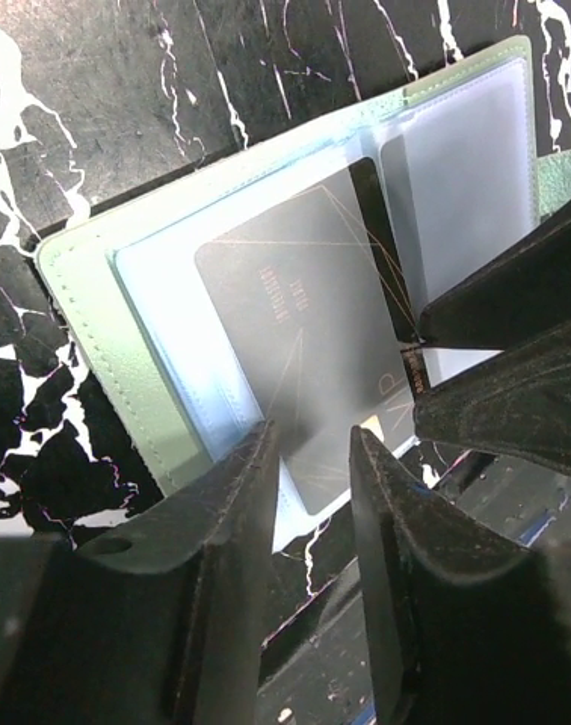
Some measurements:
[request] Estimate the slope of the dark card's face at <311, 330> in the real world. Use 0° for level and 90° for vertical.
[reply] 3°.
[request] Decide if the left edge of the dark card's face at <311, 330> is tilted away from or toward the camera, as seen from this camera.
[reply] Toward.
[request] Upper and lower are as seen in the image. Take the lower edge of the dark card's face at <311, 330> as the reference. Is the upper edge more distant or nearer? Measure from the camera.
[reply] Nearer.
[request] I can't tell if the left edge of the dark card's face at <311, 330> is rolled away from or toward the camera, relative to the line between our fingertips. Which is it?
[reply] Toward.
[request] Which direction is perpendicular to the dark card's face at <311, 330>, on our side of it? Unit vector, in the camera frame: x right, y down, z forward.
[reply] (0.55, 0.25, -0.80)
